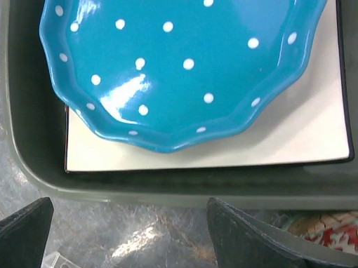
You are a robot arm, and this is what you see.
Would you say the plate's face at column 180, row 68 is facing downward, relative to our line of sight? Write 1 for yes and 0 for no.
0
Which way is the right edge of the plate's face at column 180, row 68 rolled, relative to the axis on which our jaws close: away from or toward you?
toward
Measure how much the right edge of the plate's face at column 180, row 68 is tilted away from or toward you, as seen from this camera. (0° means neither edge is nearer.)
toward by 7°
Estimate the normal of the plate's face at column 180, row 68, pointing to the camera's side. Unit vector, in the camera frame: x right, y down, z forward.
x=-0.11, y=-0.10, z=-0.99
